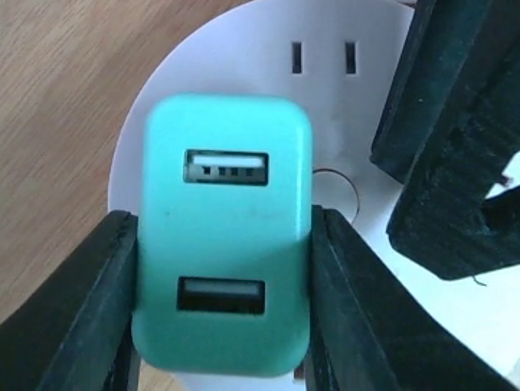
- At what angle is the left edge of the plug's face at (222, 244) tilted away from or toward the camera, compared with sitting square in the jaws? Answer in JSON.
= {"direction": "away", "degrees": 1}
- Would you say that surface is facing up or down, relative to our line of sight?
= Down
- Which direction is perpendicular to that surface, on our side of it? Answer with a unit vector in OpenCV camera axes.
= (0.03, 0.08, -1.00)
